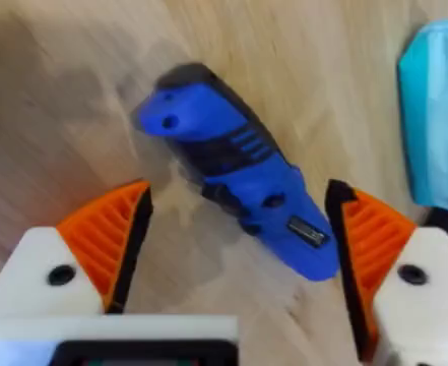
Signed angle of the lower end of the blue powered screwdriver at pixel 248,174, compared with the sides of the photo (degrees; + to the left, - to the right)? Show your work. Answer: Ends: lower 329,279; upper 168,71
Result: -38
